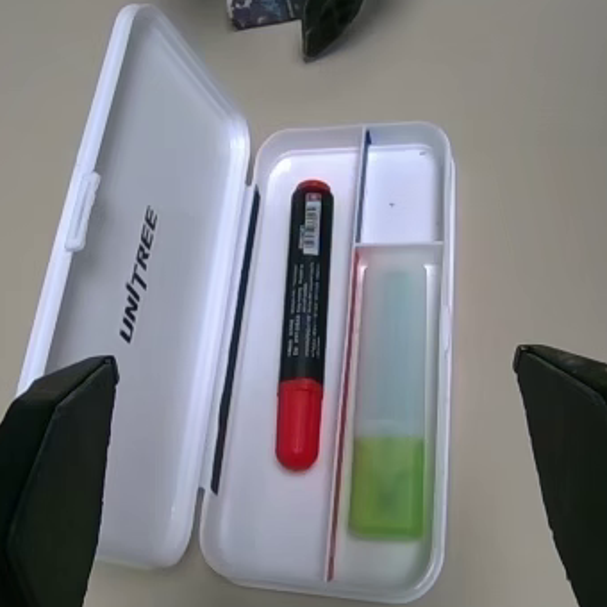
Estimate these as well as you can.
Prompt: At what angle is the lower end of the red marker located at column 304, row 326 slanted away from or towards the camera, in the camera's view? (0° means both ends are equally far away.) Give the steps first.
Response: Ends: lower column 295, row 470; upper column 313, row 181
Axis, upper to lower (right, down, forward): x=-0.06, y=0.90, z=-0.43
Result: 24 deg towards the camera

